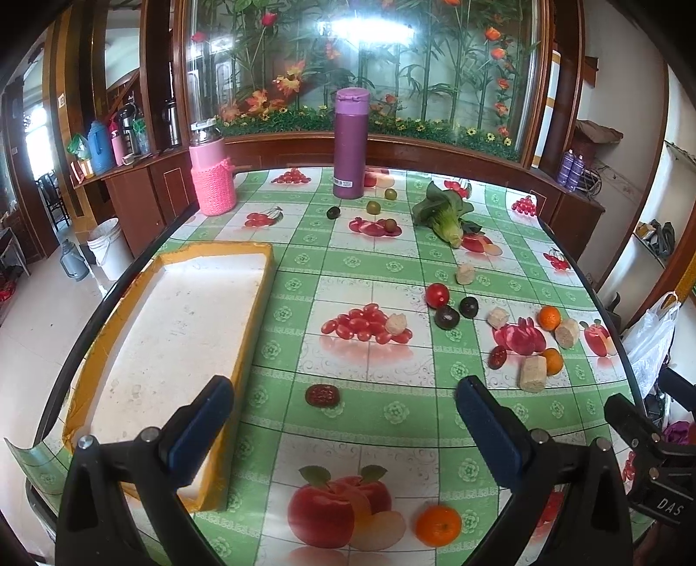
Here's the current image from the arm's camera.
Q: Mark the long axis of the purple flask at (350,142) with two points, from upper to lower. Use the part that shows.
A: (352,86) and (347,199)
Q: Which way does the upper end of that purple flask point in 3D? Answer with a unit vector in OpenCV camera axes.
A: (0.05, -0.73, -0.68)
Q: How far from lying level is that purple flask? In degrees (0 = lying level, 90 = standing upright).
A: 89 degrees
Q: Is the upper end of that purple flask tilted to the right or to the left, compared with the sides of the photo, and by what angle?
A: 3 degrees right
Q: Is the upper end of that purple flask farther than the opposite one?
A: no
